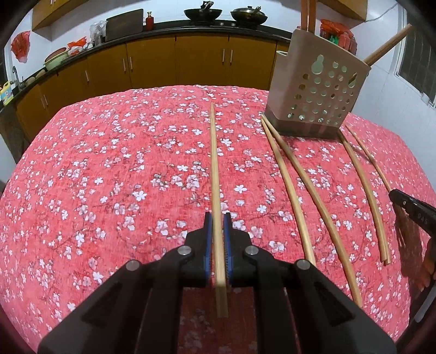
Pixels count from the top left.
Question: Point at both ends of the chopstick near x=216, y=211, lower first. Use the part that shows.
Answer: x=222, y=317 and x=211, y=102

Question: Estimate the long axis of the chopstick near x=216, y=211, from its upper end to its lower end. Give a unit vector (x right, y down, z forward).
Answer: (0.05, 0.75, -0.66)

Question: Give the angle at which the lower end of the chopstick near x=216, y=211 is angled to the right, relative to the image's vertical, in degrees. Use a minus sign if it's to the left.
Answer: 3

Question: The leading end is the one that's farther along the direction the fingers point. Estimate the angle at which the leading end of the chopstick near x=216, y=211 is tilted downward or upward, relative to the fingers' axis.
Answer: Upward by 33°

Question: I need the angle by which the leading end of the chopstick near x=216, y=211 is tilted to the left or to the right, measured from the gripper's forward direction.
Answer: To the left by 3°

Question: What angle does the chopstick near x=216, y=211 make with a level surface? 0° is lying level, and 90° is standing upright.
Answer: 3°

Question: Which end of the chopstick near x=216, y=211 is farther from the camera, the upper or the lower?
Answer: The upper end

